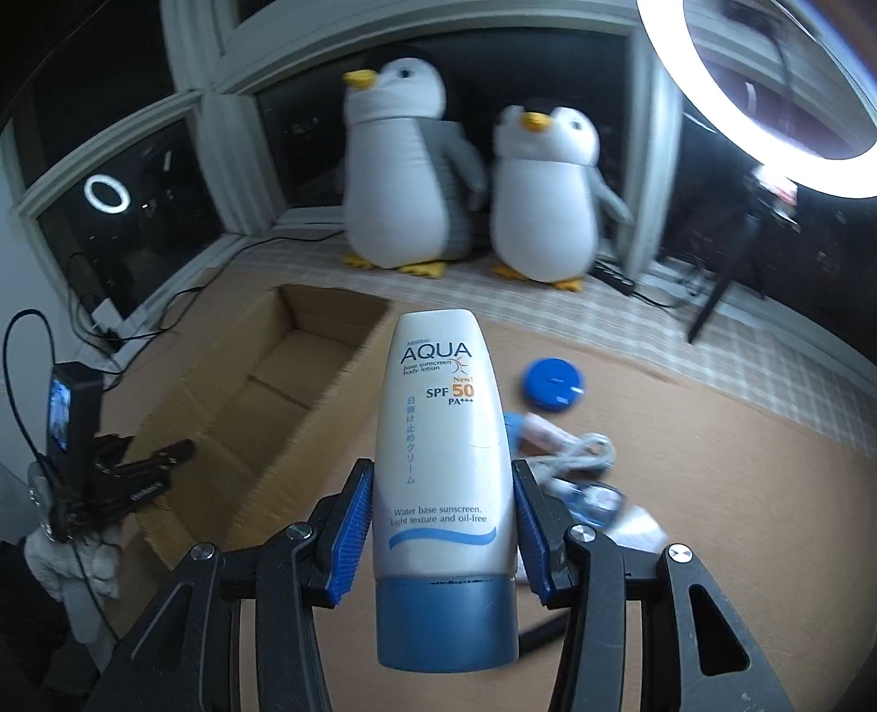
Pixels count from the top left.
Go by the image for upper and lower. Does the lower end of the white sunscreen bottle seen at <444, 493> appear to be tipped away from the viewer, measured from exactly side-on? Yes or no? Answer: no
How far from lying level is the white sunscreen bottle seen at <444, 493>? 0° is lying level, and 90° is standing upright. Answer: 6°
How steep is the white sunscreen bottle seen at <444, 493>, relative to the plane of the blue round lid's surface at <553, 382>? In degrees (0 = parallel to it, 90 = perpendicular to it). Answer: 3°
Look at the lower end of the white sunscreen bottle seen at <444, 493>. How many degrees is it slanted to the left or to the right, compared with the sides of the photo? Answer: right by 1°
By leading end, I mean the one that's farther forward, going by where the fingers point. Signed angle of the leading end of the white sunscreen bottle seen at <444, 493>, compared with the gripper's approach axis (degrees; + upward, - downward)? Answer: 41
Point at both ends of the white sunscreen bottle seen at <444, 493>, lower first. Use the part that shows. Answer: <448, 672> and <439, 310>
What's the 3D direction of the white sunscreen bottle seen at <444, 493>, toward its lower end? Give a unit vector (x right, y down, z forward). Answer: (0.02, 0.78, -0.62)
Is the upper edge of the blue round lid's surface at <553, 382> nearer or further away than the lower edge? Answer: further away
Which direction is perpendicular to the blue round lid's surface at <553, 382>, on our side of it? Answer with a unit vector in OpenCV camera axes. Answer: (-0.12, -0.65, -0.75)
